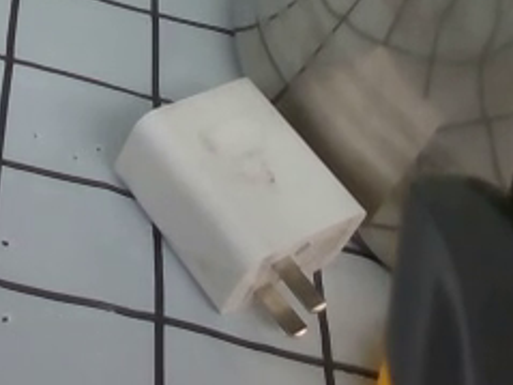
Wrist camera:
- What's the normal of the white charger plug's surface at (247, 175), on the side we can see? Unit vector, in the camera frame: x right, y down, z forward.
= (0.37, -0.64, -0.68)
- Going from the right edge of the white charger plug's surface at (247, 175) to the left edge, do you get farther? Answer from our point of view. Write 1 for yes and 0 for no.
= 0
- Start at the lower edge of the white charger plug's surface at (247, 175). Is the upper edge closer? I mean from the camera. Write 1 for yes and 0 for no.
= 0
